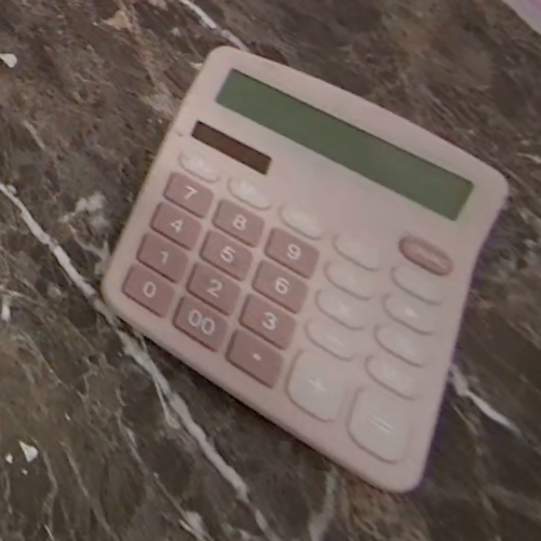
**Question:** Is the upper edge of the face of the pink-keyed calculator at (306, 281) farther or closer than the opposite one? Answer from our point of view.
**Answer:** farther

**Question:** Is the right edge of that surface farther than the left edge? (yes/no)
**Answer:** yes

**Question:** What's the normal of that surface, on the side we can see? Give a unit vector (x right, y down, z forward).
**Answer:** (0.42, -0.27, -0.87)

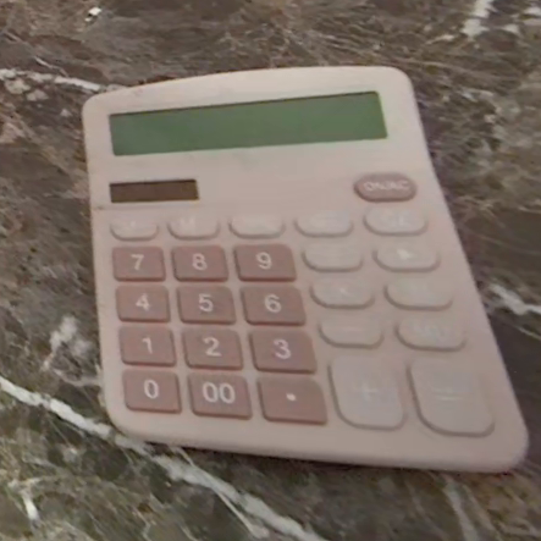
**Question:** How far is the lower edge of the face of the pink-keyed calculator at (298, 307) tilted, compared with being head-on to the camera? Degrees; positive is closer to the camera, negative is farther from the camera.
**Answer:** 27

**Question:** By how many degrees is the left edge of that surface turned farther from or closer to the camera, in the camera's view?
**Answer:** closer by 3 degrees

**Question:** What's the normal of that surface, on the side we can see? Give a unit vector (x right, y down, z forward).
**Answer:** (0.02, -0.48, -0.88)

